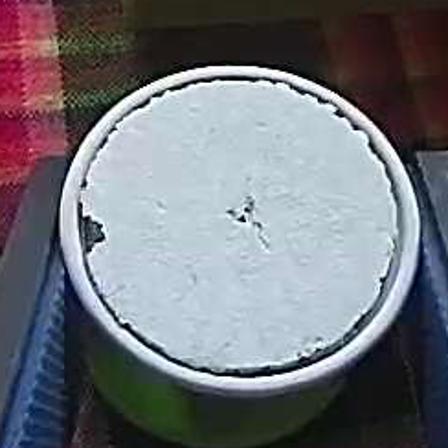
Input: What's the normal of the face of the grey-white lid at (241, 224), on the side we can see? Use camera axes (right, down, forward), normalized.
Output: (0.06, -0.37, -0.93)
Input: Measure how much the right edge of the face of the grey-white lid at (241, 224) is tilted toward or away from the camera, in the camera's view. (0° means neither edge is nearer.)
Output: 5° away.
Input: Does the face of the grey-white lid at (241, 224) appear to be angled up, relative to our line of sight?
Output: Yes.
